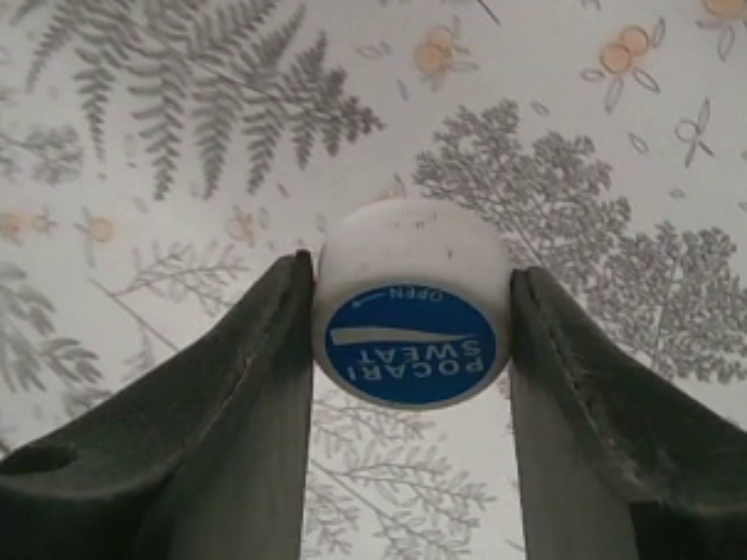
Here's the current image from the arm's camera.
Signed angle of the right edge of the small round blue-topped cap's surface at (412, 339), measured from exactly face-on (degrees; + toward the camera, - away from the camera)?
1

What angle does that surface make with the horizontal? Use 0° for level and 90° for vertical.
39 degrees

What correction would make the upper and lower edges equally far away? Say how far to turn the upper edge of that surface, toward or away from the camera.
Turn it away from the camera by 42 degrees

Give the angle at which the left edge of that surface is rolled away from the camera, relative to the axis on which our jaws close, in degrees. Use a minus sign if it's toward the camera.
0

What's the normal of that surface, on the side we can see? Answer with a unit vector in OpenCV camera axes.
(-0.04, 0.62, -0.78)

